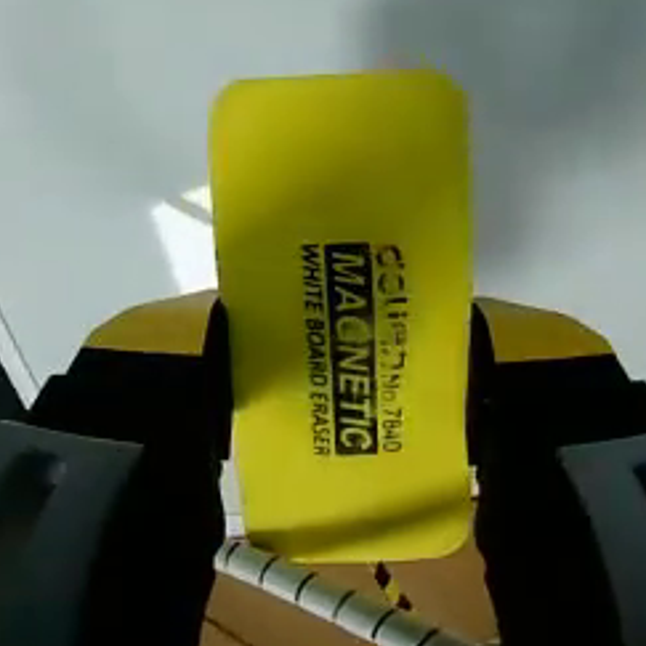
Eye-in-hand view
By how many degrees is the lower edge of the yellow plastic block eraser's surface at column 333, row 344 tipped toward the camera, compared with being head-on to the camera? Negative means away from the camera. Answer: -18
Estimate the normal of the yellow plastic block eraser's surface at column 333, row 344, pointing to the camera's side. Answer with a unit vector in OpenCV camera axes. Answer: (-0.03, 0.26, -0.96)
